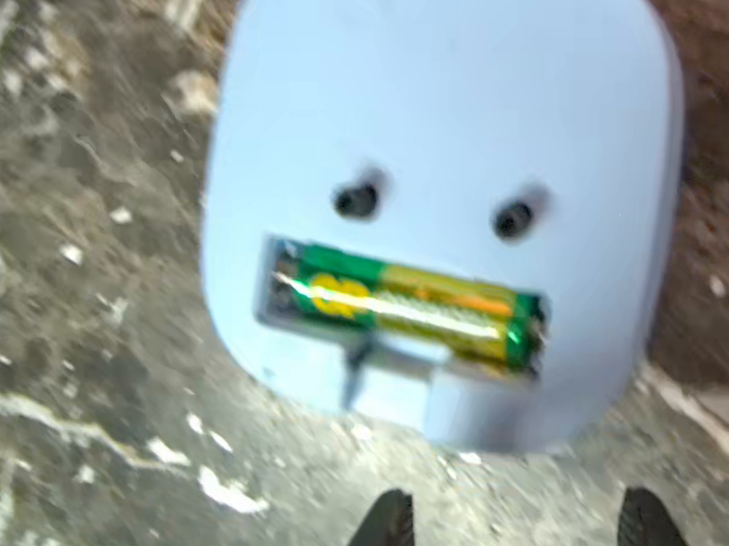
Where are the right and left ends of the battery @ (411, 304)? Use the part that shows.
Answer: (545, 338) and (271, 270)
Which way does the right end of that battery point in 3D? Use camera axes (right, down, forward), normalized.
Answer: [0.89, 0.22, -0.41]
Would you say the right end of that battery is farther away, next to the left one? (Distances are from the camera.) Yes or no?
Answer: No
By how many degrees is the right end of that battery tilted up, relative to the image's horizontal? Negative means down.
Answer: -14
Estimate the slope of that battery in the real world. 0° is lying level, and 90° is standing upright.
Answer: 0°
